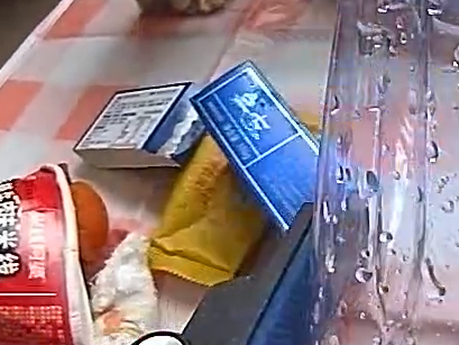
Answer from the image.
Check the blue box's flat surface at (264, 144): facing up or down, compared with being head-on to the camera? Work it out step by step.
Normal (right, down, forward): [-0.34, -0.61, -0.72]
Result: Up.
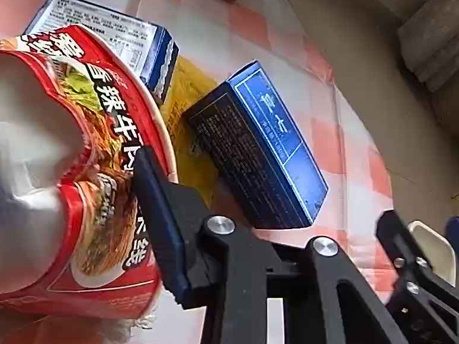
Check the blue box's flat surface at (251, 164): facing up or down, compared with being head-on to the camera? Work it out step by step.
Normal (right, down, forward): [-0.60, 0.52, -0.62]
Result: Down.
